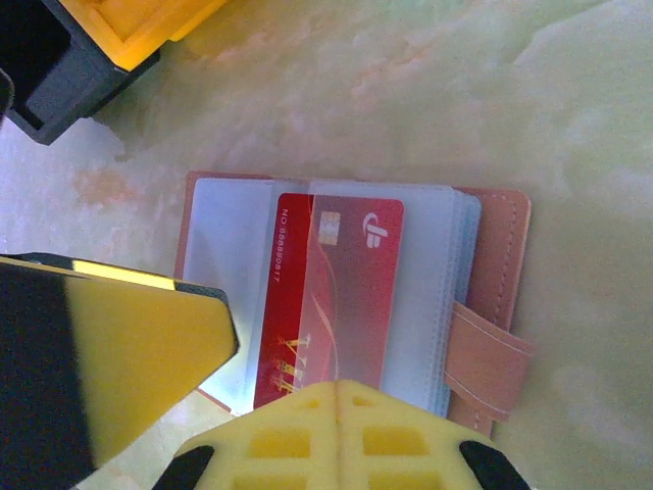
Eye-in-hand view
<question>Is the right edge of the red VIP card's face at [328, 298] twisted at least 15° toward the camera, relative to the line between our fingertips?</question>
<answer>Yes</answer>
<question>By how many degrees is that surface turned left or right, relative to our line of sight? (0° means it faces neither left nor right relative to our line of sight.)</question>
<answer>40° left</answer>
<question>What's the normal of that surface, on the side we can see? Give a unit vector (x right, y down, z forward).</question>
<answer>(-0.64, -0.07, -0.76)</answer>
